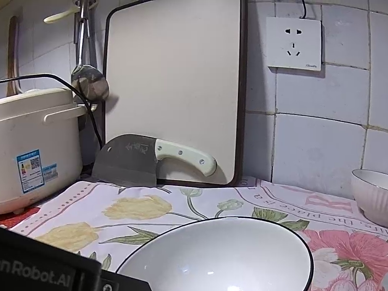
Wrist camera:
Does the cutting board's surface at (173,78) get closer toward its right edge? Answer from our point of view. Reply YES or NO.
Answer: YES
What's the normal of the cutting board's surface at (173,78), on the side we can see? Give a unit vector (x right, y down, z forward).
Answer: (-0.43, 0.02, -0.90)
